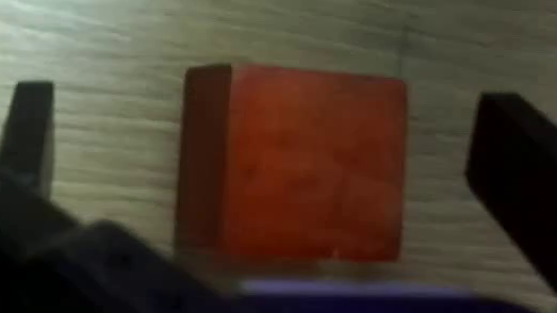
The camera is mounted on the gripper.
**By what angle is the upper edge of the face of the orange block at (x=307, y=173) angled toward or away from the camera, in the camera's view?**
toward the camera by 3°

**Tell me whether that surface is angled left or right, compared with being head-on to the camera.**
right

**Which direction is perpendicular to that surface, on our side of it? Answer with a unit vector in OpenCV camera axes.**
x=0.32, y=0.03, z=-0.95

